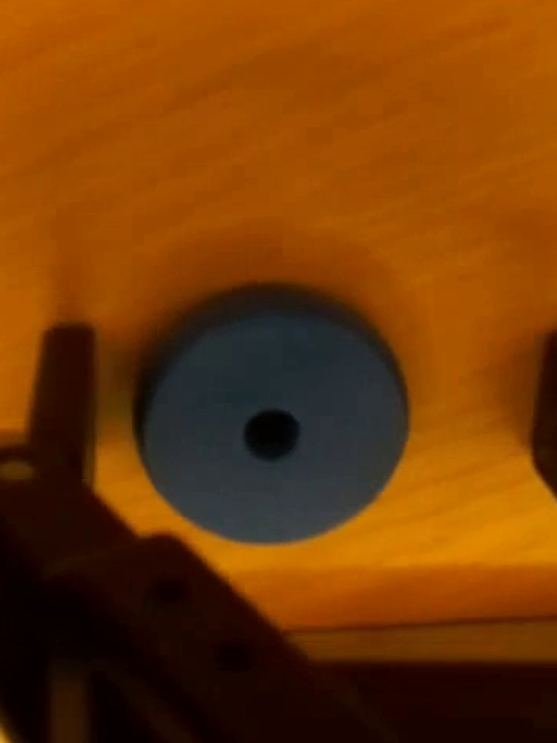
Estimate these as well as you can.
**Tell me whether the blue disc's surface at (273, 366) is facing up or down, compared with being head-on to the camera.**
down

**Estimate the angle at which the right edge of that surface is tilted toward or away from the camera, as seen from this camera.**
away from the camera by 7°

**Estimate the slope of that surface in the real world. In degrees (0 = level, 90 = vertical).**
2°

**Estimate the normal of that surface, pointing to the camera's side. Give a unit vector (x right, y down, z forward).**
(0.11, 0.47, -0.88)

